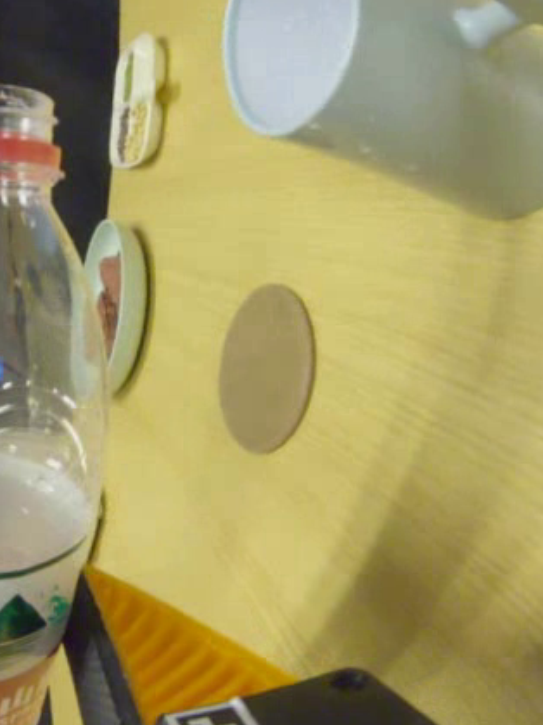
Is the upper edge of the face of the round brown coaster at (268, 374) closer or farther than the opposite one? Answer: Farther
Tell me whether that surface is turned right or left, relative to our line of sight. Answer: Left
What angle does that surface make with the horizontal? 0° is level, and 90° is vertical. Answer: 1°
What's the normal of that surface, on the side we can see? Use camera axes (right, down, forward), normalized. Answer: (-0.84, -0.13, -0.53)
